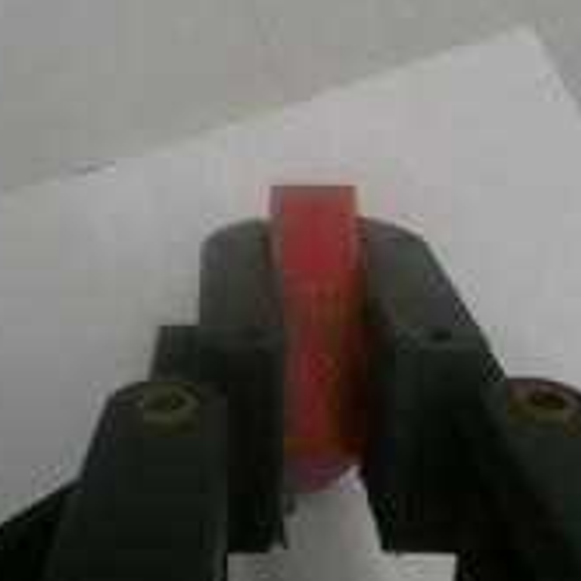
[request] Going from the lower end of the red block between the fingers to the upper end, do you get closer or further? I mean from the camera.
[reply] further
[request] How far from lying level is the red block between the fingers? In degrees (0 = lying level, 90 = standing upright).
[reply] 0°
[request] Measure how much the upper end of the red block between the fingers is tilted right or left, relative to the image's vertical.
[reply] 2° left
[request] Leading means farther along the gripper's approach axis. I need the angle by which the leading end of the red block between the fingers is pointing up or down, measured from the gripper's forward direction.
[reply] 49° up
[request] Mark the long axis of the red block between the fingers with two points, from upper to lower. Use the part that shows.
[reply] (316, 185) and (326, 491)
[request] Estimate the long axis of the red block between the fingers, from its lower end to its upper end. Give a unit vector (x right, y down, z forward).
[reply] [-0.01, -0.94, 0.34]
